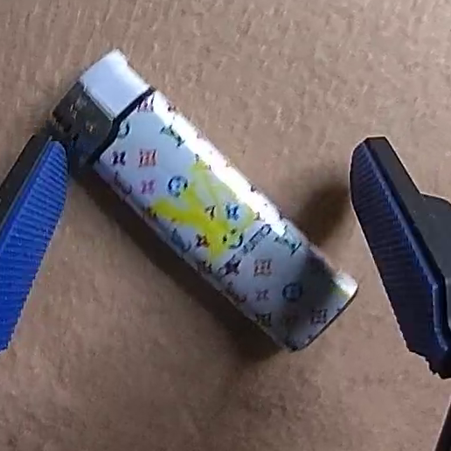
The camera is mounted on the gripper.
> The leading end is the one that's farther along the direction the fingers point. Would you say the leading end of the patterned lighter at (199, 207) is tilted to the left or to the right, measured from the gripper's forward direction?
to the left
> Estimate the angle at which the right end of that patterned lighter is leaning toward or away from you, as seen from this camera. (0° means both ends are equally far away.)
away from me by 3°
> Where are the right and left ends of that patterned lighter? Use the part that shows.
(329, 326) and (76, 79)
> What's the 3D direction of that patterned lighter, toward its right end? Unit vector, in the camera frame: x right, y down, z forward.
(0.71, 0.70, 0.10)
